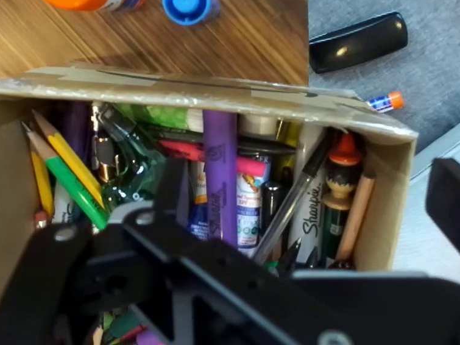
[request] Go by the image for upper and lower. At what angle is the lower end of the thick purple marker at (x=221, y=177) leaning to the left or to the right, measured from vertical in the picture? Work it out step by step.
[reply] Ends: lower (x=225, y=248); upper (x=217, y=110)
Result: 3° right
